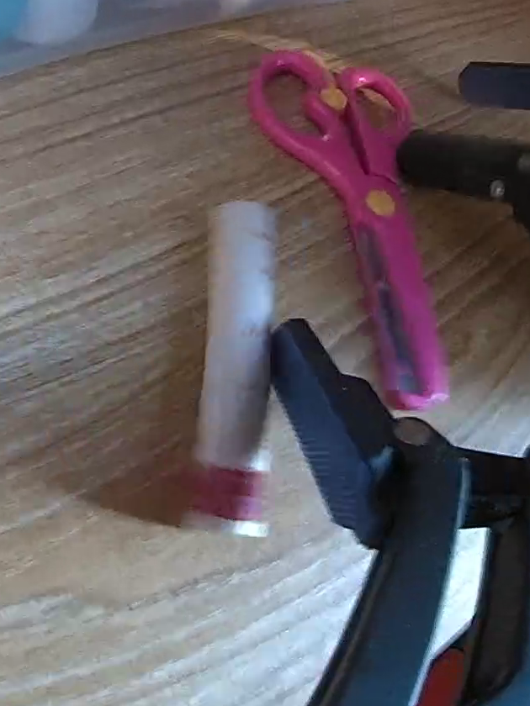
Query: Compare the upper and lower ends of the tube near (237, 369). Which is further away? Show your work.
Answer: Ends: lower (221, 535); upper (242, 201)
Axis, upper to lower (right, down, forward): x=-0.02, y=0.96, z=-0.28
Result: upper
